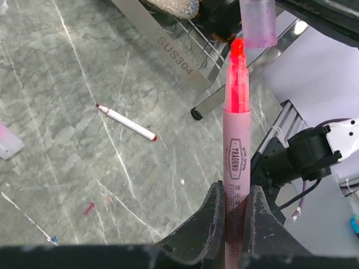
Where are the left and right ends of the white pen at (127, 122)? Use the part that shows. (96, 104) and (156, 139)
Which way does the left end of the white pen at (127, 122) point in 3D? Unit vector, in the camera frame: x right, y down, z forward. (-0.78, -0.48, -0.39)
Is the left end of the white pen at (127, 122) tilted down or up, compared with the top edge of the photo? up
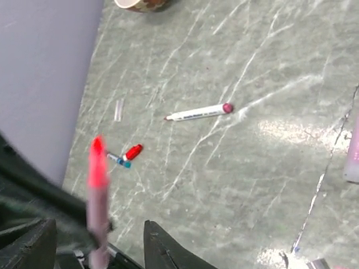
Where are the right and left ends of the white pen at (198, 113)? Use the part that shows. (233, 107) and (164, 119)
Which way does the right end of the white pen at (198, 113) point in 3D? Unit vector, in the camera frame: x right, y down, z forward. (0.77, -0.07, -0.63)
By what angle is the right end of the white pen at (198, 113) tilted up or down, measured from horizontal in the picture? up by 9 degrees
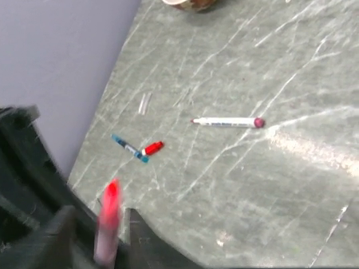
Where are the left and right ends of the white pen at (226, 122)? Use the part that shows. (191, 120) and (264, 123)
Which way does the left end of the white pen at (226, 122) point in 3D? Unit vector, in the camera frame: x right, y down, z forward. (-0.77, -0.07, 0.63)
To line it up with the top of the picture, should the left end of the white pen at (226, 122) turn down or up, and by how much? turn it down by 2 degrees
